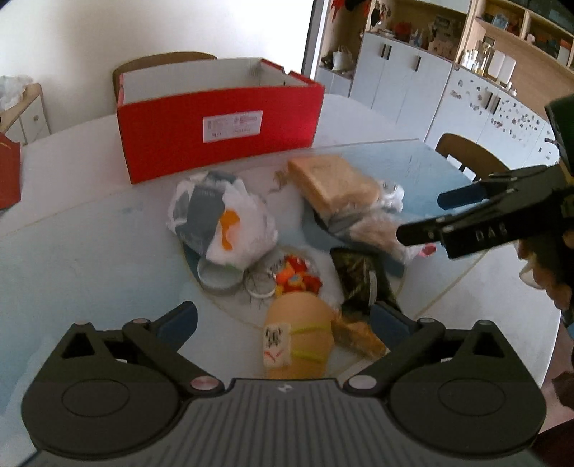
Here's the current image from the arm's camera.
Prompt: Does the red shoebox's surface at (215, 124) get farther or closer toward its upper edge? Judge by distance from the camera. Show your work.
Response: Normal (right, down, forward): [0.49, 0.71, -0.50]
Result: closer

